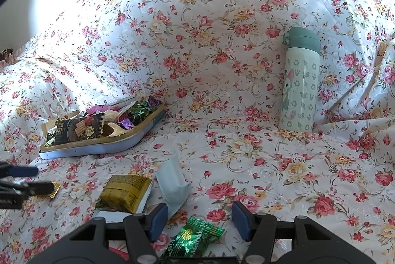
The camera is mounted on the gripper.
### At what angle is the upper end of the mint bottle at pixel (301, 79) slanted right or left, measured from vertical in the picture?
4 deg right

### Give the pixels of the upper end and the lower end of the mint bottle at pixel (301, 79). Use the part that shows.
(302, 27) and (295, 132)

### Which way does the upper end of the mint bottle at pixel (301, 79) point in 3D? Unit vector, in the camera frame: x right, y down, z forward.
x=0.03, y=-0.97, z=-0.24

